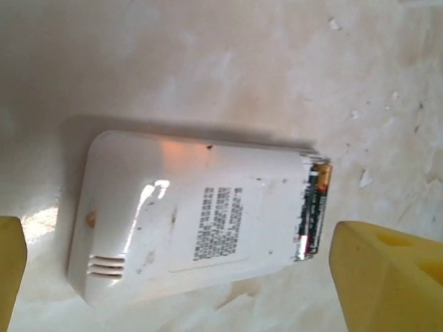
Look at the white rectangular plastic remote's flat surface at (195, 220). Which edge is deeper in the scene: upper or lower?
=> The lower edge.
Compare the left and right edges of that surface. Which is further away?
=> The right edge.
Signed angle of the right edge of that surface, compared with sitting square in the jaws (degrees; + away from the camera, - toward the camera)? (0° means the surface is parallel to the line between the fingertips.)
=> 37
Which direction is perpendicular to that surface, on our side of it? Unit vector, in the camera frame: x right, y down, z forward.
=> x=0.68, y=0.20, z=-0.70
